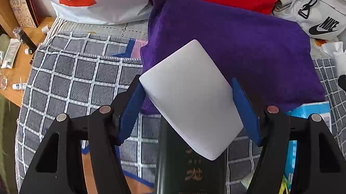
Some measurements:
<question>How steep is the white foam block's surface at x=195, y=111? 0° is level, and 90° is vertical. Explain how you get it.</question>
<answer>Normal (right, down, forward): (0.11, 0.14, -0.98)
Up: (0.07, -0.23, -0.97)
Result: 21 degrees</answer>
